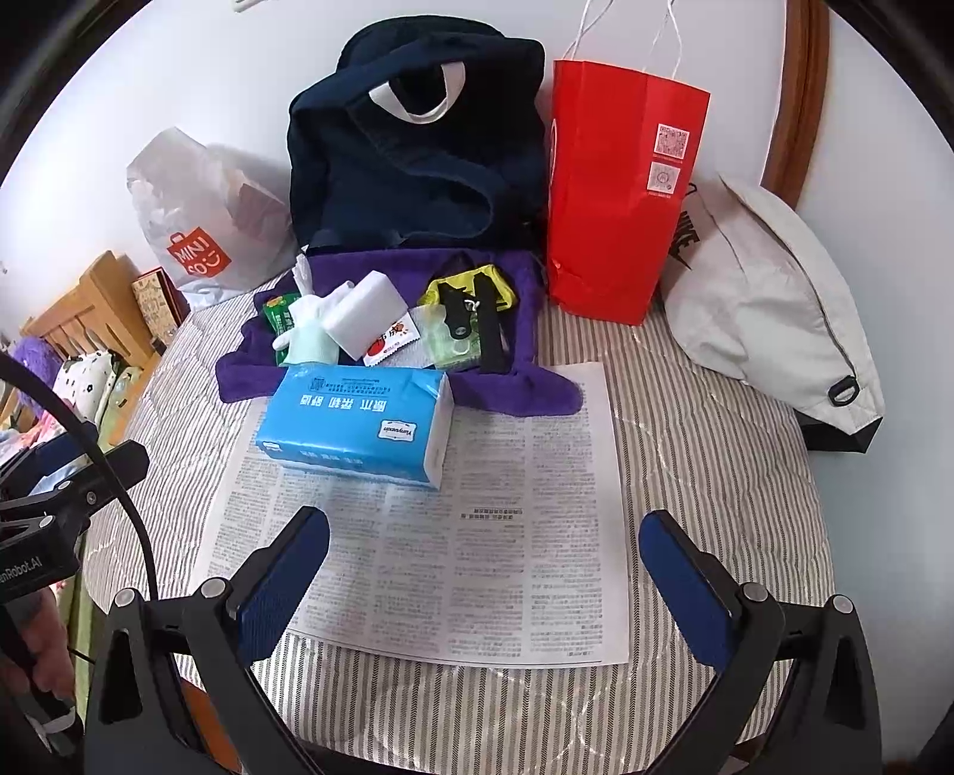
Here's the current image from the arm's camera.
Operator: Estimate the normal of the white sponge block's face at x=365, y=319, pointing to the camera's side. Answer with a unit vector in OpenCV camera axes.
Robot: (0.62, 0.40, -0.67)
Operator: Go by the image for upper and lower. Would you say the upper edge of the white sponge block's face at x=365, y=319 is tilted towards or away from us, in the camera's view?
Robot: Towards us
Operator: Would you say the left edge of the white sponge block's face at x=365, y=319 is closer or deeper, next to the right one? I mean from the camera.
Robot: Closer
